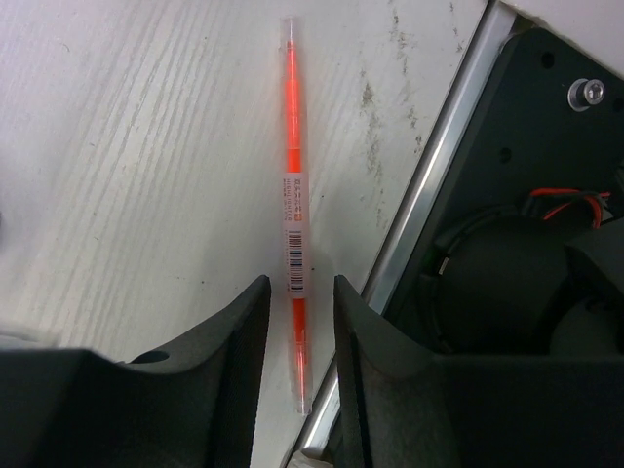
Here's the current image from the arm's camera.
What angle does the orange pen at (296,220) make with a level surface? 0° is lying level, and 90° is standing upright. 1 deg
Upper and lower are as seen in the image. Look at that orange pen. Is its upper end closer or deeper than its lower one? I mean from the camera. Closer
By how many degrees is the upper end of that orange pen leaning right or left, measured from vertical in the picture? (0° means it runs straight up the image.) 2 deg left
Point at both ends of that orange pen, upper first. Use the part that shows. (290,18) and (302,414)
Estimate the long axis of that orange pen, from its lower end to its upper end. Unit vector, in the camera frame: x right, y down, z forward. (-0.02, -0.99, -0.17)
